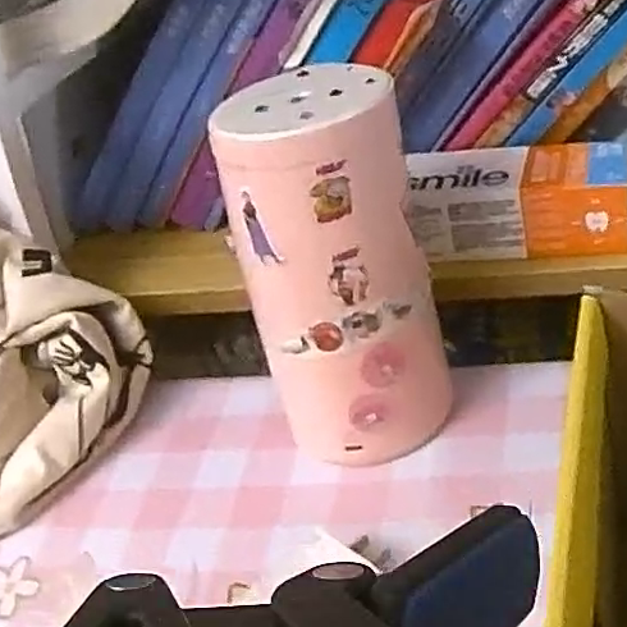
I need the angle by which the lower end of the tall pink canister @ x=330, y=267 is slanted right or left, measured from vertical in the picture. Right by 12 degrees
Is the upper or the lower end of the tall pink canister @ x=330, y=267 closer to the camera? The upper end
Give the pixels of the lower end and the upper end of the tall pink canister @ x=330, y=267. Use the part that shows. x=379, y=462 and x=295, y=70
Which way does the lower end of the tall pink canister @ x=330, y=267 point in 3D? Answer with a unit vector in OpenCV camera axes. x=0.22, y=0.85, z=0.47
